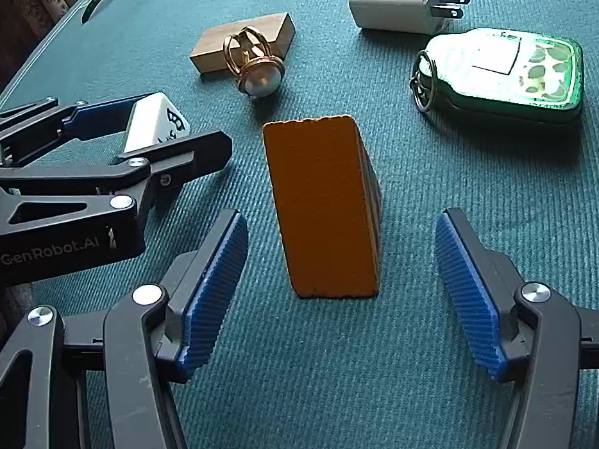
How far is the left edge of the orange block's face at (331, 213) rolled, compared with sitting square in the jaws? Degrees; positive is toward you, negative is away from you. -12
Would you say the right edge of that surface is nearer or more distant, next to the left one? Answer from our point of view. Nearer
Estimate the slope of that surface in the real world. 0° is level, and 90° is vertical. 45°
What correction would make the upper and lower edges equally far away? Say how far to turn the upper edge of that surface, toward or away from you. Turn it 19° away from me
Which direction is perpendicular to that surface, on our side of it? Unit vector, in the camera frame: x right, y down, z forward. (-0.31, 0.33, -0.89)
